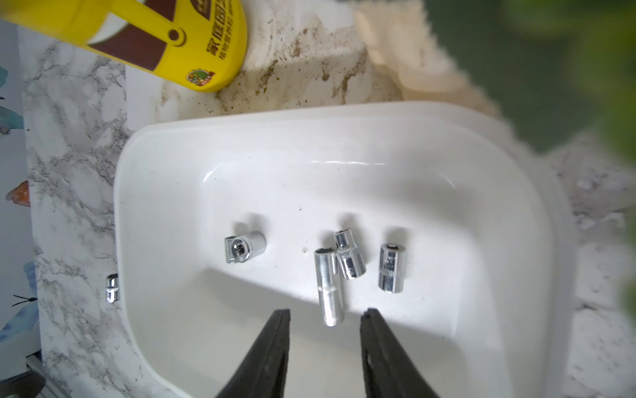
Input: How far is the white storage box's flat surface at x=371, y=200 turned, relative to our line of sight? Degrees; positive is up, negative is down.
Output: -7
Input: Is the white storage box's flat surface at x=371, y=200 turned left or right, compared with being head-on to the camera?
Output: Left.
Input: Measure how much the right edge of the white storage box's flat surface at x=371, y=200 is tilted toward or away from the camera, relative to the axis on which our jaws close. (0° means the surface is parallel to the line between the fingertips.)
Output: Toward the camera by 23 degrees.
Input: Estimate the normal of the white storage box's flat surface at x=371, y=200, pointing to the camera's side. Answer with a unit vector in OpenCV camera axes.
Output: [-0.41, 0.12, -0.91]
